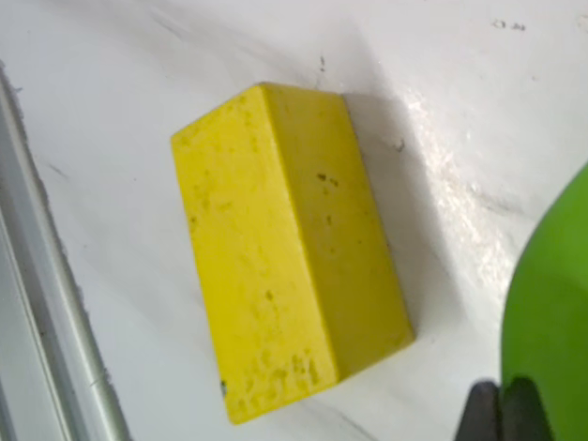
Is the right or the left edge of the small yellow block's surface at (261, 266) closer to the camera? Right
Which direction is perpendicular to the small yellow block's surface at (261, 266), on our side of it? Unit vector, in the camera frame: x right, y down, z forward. [-0.64, 0.06, -0.77]
